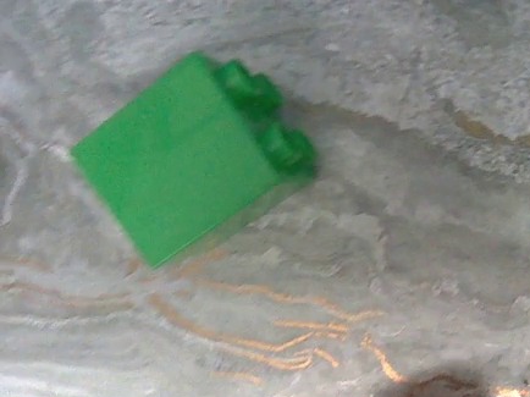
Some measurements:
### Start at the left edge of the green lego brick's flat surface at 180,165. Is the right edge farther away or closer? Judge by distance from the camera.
Closer.

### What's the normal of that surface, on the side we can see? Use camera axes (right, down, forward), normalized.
(-0.34, 0.07, -0.94)

